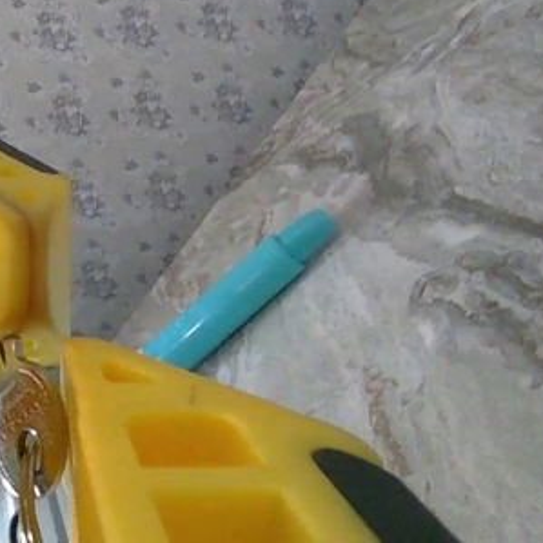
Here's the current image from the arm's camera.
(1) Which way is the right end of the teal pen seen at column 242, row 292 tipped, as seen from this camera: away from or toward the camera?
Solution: toward the camera
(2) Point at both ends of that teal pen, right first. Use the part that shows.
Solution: column 328, row 215 and column 156, row 368
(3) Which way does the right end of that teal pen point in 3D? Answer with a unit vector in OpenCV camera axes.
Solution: [0.73, -0.67, -0.13]
